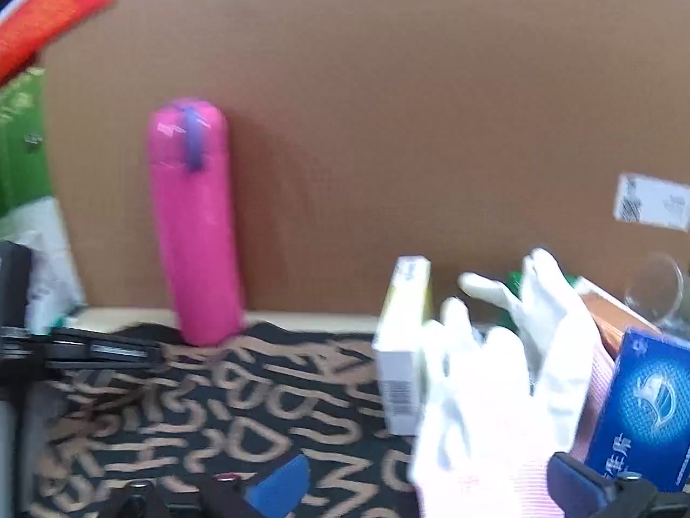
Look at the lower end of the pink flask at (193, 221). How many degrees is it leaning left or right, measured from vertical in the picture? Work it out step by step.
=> Ends: lower (215, 345); upper (184, 98)
Result: Right by 7 deg.
